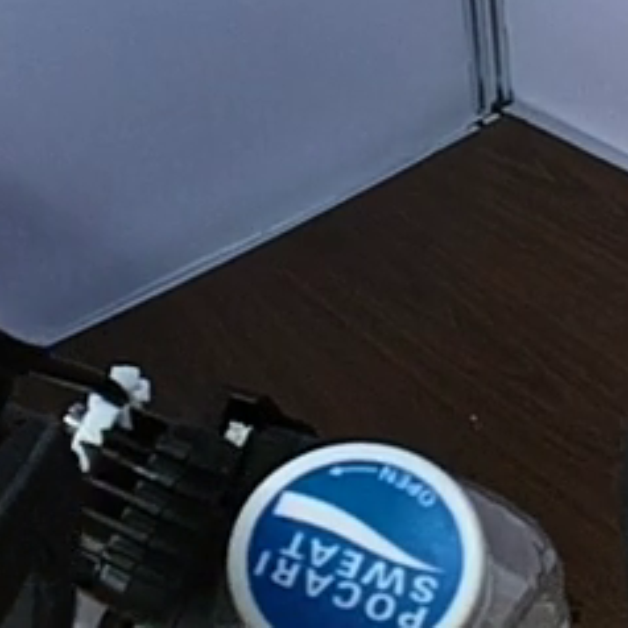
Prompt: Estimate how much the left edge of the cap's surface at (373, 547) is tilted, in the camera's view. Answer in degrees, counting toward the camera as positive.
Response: -6

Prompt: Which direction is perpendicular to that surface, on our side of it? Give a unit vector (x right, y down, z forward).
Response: x=-0.15, y=-0.37, z=-0.91

